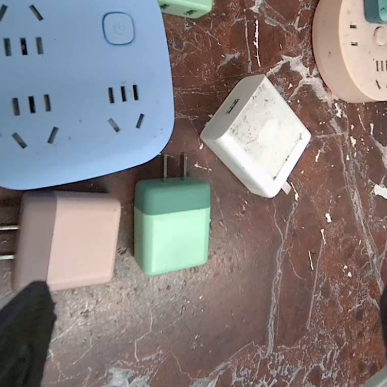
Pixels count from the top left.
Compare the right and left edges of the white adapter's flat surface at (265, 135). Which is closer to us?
The left edge.
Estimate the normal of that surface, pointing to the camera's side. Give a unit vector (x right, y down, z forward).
(0.43, 0.18, -0.89)
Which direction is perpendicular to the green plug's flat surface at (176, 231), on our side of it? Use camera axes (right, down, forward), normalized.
(0.42, 0.20, -0.88)
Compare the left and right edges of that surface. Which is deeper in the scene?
The right edge.
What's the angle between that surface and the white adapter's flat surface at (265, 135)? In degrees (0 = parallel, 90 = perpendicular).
1 degree.
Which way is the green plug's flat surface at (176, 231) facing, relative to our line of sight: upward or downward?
Downward.
